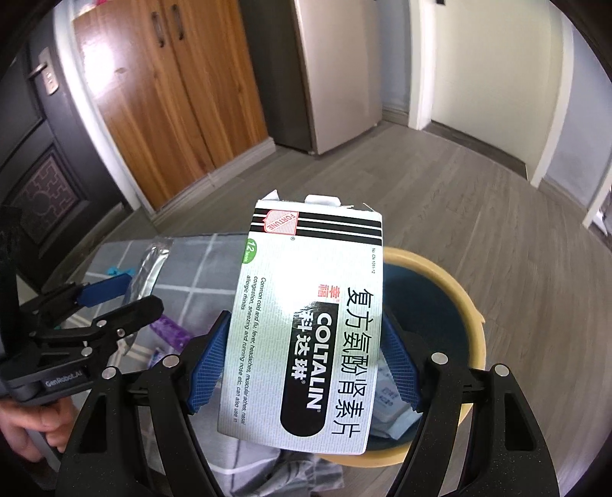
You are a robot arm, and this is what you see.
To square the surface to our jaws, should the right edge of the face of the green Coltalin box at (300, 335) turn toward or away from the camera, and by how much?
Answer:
turn it 3° away from the camera
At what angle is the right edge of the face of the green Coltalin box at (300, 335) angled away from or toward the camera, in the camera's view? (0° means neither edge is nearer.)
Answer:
4° toward
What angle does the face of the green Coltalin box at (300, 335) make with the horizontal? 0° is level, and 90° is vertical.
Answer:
14°
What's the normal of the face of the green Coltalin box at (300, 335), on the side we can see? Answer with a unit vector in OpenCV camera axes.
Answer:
[-0.05, -0.42, -0.90]
